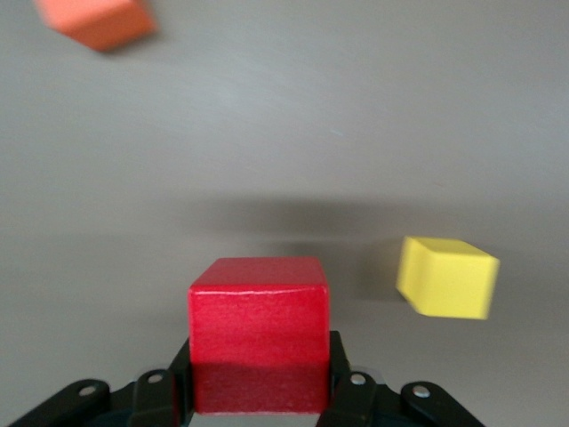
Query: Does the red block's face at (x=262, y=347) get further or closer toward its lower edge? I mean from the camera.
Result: further
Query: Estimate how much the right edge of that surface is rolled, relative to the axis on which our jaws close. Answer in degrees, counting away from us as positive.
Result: -1
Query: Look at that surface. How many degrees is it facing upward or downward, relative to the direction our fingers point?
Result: 0 degrees
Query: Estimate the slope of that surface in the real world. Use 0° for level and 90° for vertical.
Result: 8 degrees
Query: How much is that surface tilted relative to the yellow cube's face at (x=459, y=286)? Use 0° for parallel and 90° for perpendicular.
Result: 4 degrees
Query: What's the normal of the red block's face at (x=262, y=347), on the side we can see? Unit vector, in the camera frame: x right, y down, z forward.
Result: x=-0.02, y=0.08, z=-1.00
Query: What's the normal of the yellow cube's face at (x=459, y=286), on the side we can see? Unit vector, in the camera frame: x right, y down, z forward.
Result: x=-0.03, y=0.15, z=-0.99
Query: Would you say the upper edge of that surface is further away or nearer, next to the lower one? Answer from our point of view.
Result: nearer
